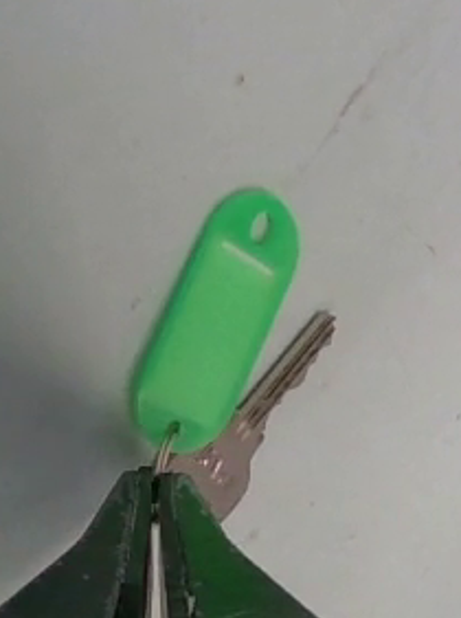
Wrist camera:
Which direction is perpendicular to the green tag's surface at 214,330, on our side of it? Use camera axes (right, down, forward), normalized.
[0.58, 0.18, -0.79]
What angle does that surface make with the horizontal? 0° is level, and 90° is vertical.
8°
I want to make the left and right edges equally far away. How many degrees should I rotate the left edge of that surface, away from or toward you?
Turn it 35° away from me
